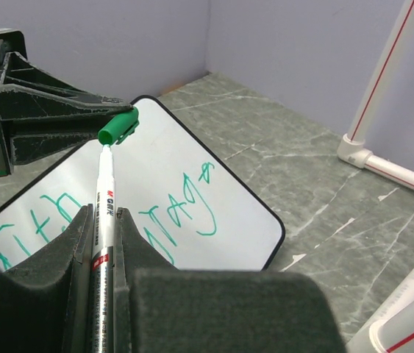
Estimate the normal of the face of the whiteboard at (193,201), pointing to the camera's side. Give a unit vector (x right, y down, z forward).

x=0.51, y=-0.37, z=-0.78

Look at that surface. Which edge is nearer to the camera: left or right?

The left edge.

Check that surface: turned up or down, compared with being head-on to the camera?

Up.

